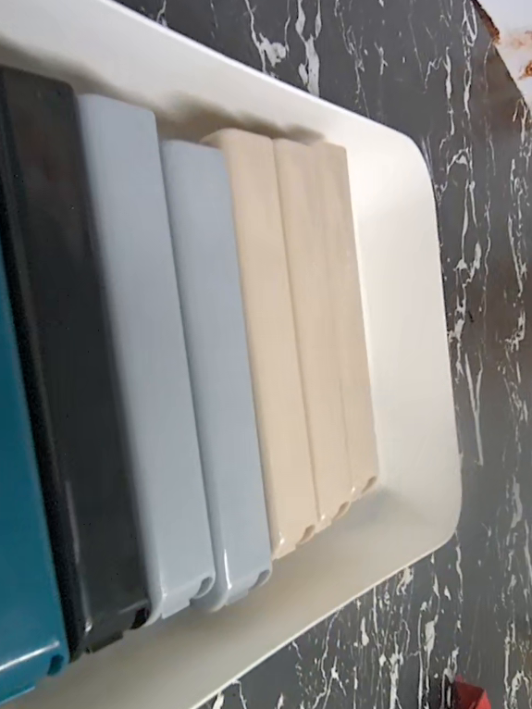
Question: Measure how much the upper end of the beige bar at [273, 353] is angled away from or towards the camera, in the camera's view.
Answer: 2 deg towards

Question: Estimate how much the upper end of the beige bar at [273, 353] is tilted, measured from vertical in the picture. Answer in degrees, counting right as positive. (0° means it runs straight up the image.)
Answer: -7

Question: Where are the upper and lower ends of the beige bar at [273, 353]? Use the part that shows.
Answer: [246, 126] and [297, 555]

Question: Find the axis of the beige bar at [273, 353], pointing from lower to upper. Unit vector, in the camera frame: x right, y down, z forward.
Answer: x=-0.13, y=-0.99, z=-0.03

